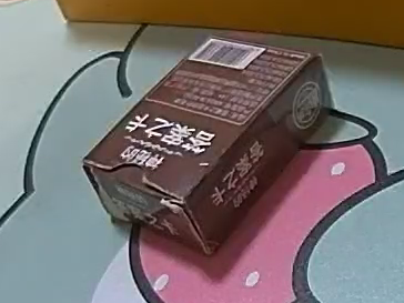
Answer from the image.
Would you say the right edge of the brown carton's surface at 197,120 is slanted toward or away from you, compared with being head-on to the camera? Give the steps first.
Normal (right, down, forward): x=-0.32, y=-0.72, z=-0.62
Result: toward
